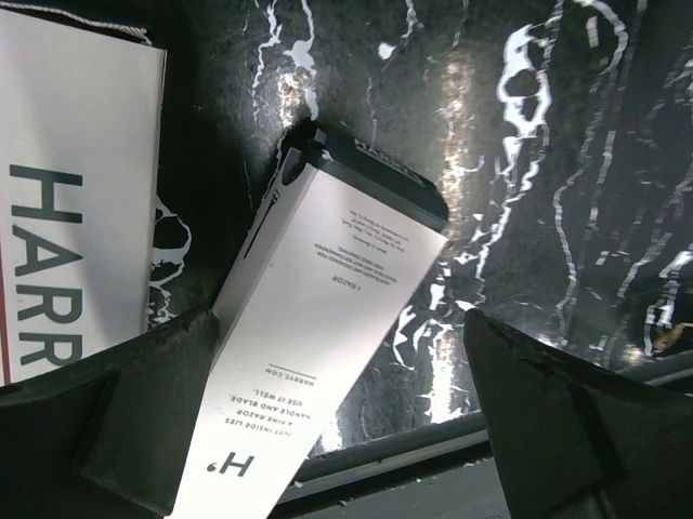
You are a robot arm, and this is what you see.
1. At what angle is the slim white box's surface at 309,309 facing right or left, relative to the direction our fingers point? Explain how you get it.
Normal (right, down, forward): (0.24, 0.36, -0.90)
Fingers: (0.01, -0.76, 0.66)
Result: 16° right
